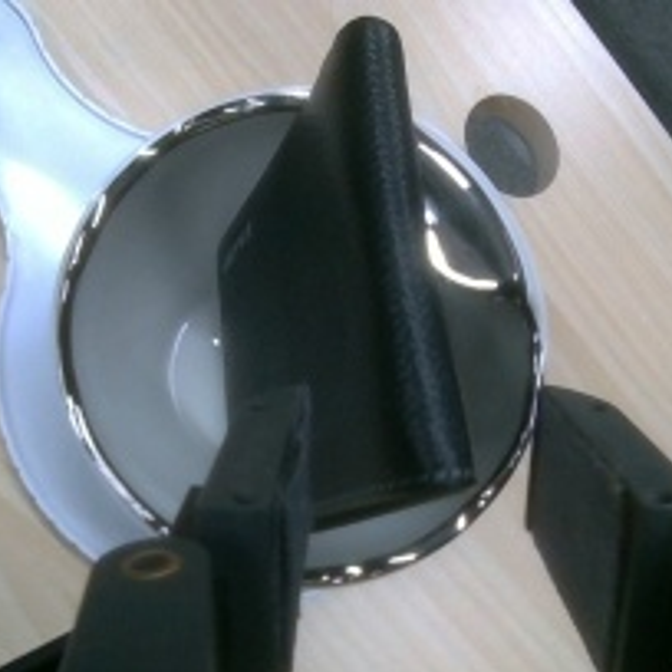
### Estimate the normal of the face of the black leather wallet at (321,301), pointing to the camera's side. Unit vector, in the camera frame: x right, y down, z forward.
[-0.91, -0.02, -0.41]

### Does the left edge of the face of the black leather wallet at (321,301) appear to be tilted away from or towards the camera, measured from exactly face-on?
away from the camera

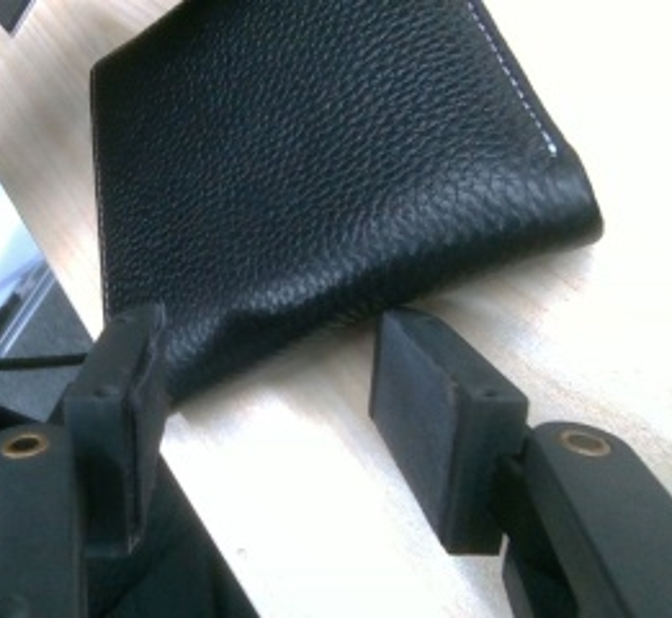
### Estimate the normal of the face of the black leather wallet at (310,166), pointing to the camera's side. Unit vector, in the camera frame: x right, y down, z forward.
[-0.39, -0.22, -0.89]

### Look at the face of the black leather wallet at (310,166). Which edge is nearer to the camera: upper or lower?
the lower edge

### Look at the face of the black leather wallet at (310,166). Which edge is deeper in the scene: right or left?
the left edge

